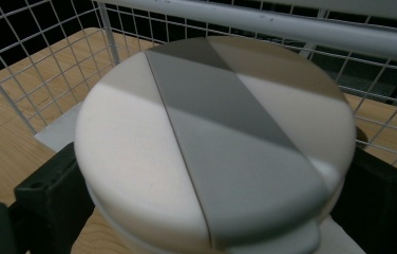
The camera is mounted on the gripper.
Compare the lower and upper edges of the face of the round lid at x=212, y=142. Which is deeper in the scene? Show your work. Normal (right, down, forward): (-0.01, -0.63, -0.78)
Result: upper
